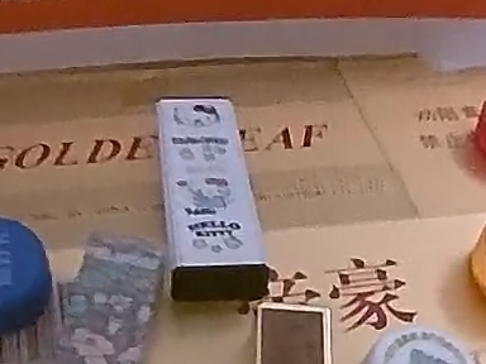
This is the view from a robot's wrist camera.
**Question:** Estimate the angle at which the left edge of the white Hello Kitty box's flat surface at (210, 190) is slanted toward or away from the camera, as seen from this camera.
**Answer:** 5 deg toward

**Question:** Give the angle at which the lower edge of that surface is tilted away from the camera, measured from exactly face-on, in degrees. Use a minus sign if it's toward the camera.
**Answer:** -51

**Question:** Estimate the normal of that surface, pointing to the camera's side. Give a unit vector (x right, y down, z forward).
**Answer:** x=0.08, y=-0.78, z=-0.62

